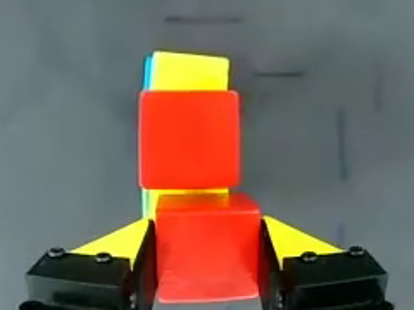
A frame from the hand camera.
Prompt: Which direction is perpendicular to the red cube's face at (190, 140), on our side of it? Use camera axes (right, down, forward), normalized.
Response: [0.11, 0.06, -0.99]

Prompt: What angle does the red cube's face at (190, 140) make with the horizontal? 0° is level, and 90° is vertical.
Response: 1 degree

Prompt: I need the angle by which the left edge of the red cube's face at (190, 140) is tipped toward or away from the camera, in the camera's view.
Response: toward by 4 degrees

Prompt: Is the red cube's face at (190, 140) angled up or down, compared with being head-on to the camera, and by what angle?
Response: down by 1 degree

